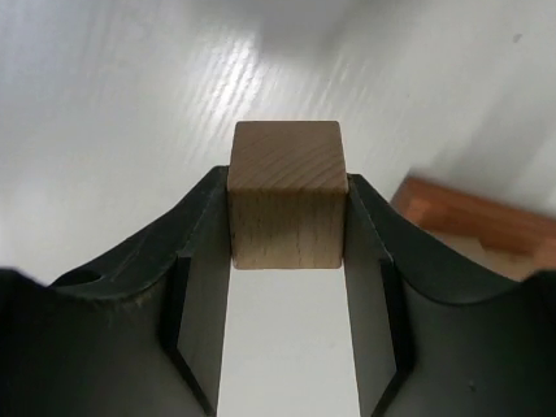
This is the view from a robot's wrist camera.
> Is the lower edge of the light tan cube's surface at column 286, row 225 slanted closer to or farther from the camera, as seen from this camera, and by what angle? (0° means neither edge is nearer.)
farther from the camera by 48 deg
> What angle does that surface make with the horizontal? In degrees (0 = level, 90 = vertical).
6 deg
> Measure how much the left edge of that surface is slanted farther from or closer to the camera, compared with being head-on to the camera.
farther from the camera by 2 deg
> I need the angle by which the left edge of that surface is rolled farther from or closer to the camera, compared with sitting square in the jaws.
farther from the camera by 1 deg
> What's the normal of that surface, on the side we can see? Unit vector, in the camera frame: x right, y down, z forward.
x=-0.04, y=0.72, z=-0.69
